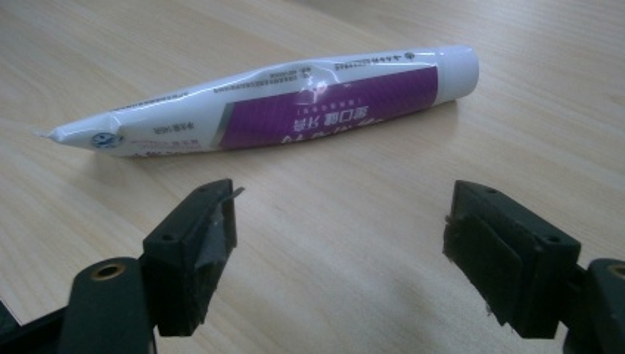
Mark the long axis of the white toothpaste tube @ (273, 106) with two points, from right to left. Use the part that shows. (478, 67) and (50, 151)
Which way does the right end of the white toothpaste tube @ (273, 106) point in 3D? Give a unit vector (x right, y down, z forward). [0.96, -0.22, 0.14]
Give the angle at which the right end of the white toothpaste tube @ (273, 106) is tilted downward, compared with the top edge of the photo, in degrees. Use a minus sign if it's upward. -11
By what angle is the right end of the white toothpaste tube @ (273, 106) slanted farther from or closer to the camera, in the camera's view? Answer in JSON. {"direction": "farther", "degrees": 6}
